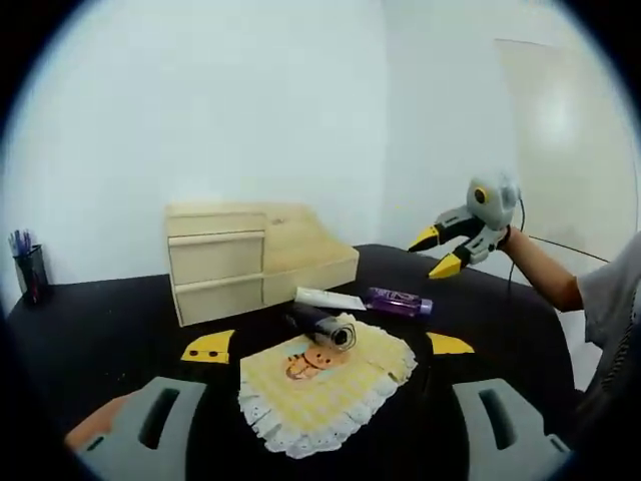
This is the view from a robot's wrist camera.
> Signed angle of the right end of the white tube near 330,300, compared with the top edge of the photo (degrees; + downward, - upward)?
7
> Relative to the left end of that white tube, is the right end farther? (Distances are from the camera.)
Yep
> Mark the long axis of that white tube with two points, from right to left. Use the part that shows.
366,304 and 295,295
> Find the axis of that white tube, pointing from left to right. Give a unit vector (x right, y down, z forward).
x=0.95, y=0.20, z=0.22
